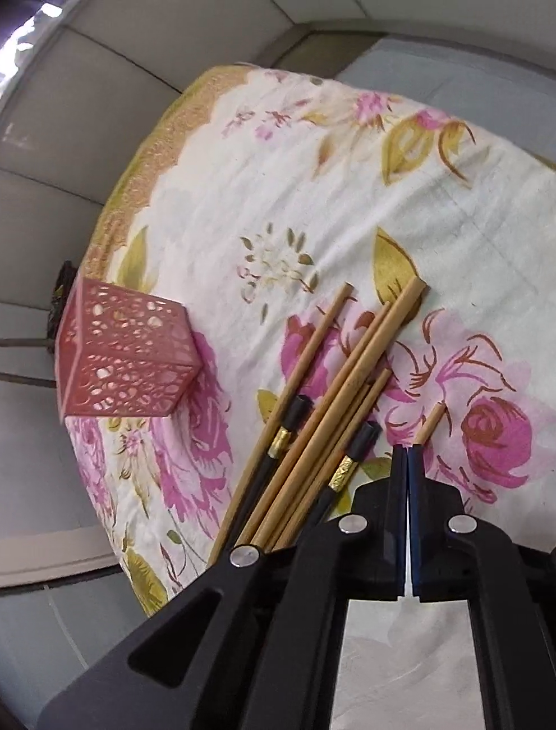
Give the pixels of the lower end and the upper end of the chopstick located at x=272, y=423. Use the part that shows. x=209, y=566 and x=349, y=283
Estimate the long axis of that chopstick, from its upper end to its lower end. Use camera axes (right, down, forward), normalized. (-0.45, 0.85, 0.27)
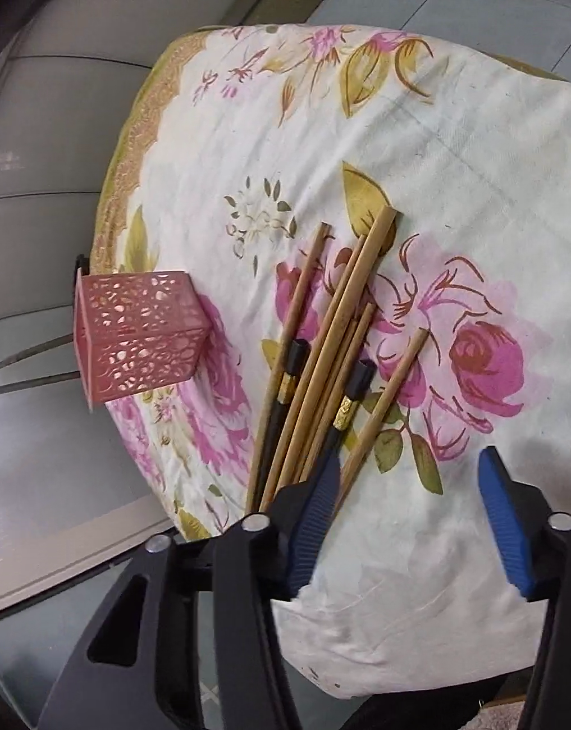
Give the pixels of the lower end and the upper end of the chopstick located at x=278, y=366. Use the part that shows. x=246, y=513 and x=326, y=222
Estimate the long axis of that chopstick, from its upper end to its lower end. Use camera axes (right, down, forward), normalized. (-0.25, 0.85, 0.47)
